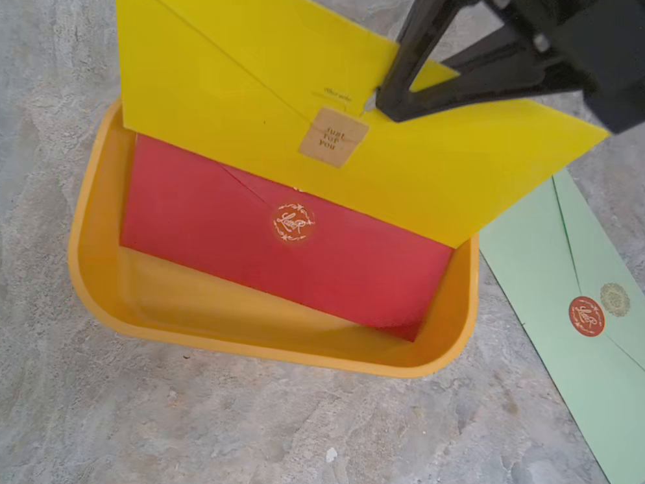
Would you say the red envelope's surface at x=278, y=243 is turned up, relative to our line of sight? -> No
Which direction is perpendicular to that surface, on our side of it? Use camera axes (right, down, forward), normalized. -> [0.04, 0.37, -0.93]
